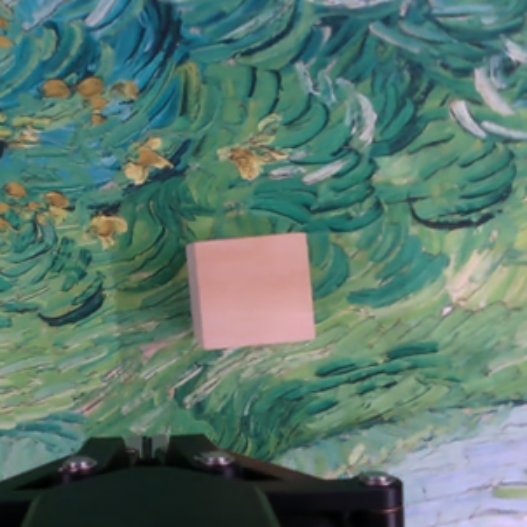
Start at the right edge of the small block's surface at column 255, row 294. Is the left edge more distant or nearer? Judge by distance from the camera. nearer
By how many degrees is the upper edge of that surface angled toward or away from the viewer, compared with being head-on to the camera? toward by 2°
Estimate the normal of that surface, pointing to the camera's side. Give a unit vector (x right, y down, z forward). x=0.19, y=0.00, z=-0.98
